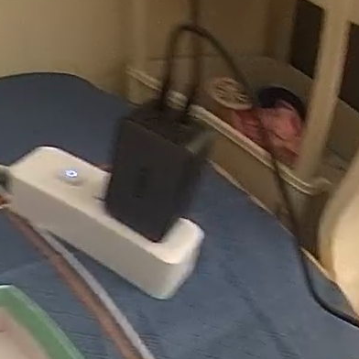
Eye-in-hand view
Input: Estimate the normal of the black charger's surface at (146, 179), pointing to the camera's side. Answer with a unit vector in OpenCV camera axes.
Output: x=-0.31, y=0.40, z=-0.86
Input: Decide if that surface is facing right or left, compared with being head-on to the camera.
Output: Left
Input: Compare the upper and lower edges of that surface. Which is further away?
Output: Lower
